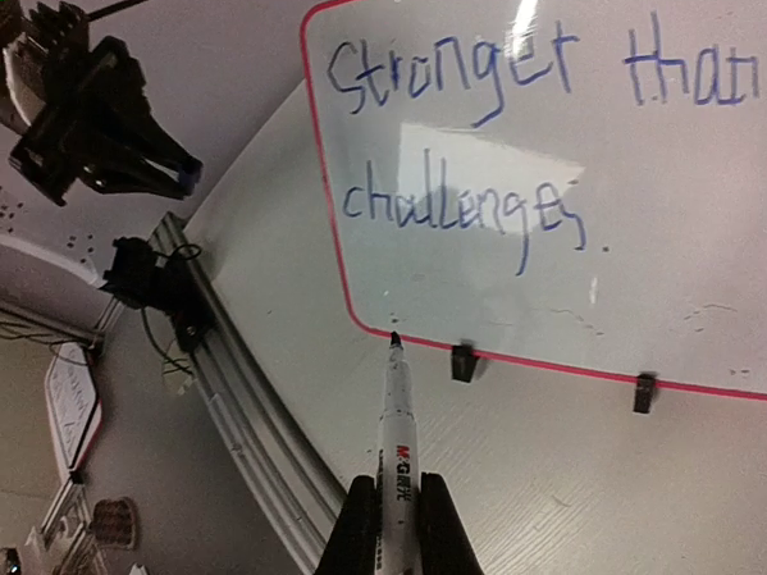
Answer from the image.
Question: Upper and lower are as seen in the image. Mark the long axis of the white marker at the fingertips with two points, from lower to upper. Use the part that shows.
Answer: (399, 574) and (397, 333)

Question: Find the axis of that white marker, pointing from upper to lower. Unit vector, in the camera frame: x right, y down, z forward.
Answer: [-0.02, 0.55, -0.84]

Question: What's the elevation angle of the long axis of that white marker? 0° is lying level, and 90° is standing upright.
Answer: 29°

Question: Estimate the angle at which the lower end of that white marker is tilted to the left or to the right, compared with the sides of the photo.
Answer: 0°

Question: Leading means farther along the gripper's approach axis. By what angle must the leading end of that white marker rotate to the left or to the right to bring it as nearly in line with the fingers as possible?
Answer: 0°

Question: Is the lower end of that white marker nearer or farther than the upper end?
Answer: nearer

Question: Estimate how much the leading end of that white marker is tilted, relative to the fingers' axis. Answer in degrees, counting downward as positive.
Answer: -4

